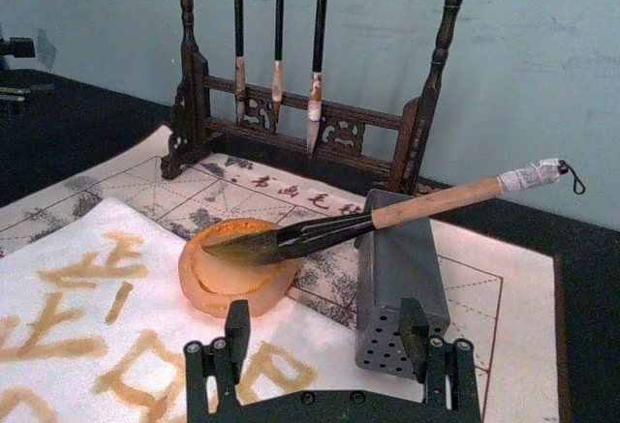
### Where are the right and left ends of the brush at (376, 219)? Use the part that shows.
(571, 165) and (206, 265)

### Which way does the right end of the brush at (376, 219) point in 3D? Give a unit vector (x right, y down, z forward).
x=0.88, y=-0.27, z=-0.38

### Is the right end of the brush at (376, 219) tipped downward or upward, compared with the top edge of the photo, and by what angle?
15 degrees up

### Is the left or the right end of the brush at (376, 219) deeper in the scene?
left

